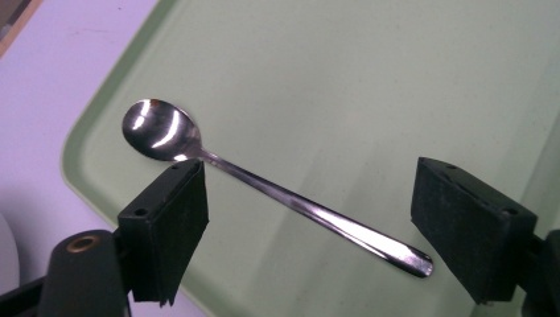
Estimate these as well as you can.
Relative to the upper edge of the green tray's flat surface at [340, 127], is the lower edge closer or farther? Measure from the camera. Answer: closer
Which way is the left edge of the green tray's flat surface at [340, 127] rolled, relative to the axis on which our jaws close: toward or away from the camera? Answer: away
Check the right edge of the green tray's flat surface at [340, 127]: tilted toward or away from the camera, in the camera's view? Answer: toward
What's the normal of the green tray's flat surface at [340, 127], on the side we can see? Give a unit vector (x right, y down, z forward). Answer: x=-0.34, y=-0.31, z=-0.89
